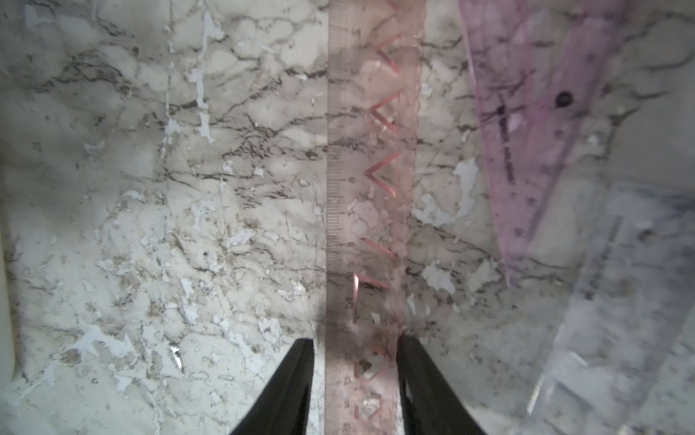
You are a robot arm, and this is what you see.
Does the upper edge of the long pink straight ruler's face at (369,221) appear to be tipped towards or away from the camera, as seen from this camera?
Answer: towards the camera
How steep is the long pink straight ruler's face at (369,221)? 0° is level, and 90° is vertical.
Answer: 0°
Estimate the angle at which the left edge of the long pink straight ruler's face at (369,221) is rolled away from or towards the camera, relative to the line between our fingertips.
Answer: 12° away from the camera
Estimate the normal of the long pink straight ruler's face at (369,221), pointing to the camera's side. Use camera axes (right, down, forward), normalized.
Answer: [-0.22, 0.18, -0.96]
